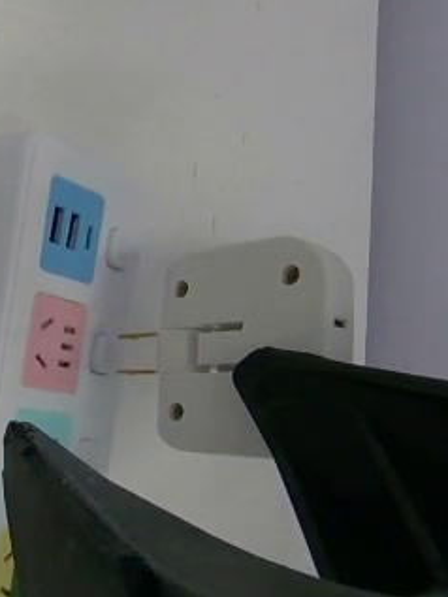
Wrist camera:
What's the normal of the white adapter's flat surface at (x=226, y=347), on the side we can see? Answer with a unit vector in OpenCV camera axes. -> [-0.54, -0.20, -0.81]
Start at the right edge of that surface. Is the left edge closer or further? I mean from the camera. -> Further.
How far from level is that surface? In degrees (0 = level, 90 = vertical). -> 80°.
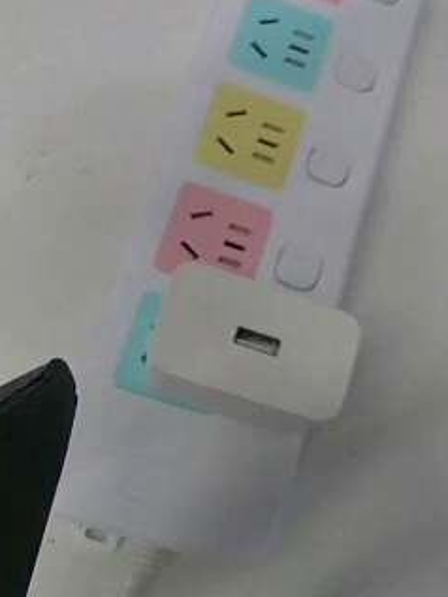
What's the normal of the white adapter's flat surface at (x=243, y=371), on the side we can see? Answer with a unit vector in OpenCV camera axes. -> [0.11, -0.23, -0.97]
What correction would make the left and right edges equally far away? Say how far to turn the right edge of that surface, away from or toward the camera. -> Turn it toward the camera by 8°.
